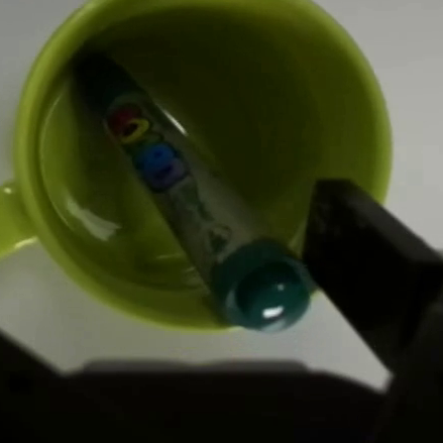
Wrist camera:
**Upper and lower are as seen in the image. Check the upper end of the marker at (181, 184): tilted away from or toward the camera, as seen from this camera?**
Away.

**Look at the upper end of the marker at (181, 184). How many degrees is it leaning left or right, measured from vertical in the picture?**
Left by 37°.

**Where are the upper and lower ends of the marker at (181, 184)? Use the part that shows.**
(83, 57) and (289, 325)

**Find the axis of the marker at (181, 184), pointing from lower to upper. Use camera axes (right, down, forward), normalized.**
[-0.44, -0.59, 0.68]

